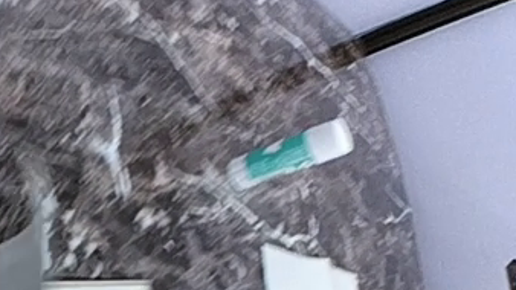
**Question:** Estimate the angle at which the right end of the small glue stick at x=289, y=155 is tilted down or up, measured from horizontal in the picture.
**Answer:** Up by 21°.

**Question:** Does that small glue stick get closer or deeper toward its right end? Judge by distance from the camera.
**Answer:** Closer.

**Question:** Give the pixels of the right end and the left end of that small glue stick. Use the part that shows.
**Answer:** x=351, y=132 and x=228, y=179

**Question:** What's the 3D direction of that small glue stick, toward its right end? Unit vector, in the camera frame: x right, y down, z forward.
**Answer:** (0.81, -0.35, -0.46)

